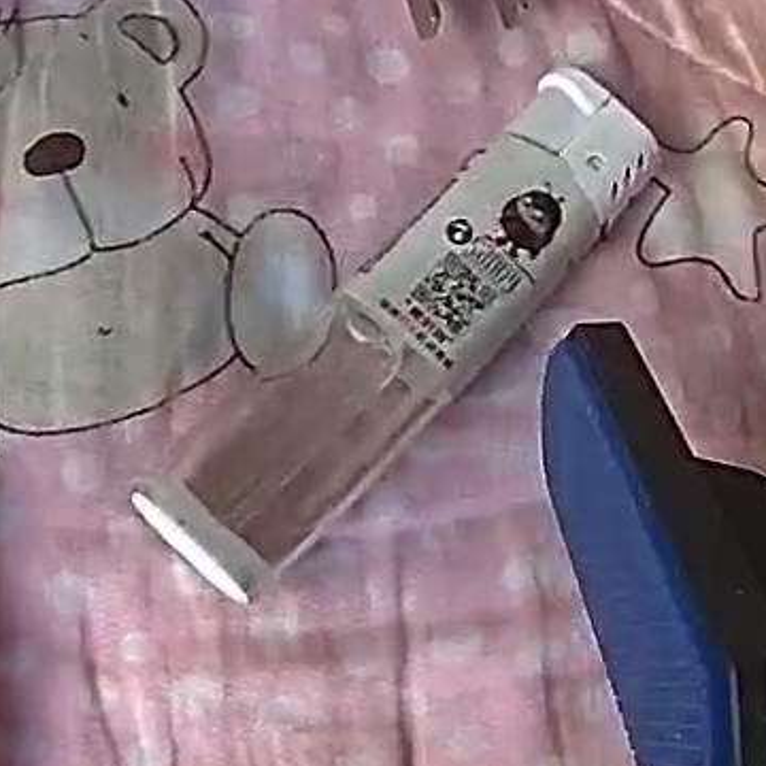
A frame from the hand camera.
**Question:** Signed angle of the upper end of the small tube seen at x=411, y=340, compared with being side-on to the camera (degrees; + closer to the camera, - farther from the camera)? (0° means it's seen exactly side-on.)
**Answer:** -15

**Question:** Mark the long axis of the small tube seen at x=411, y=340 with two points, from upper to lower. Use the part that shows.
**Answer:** x=623, y=106 and x=189, y=564

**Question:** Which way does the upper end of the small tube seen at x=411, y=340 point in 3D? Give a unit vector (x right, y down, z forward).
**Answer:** x=0.67, y=-0.71, z=0.21

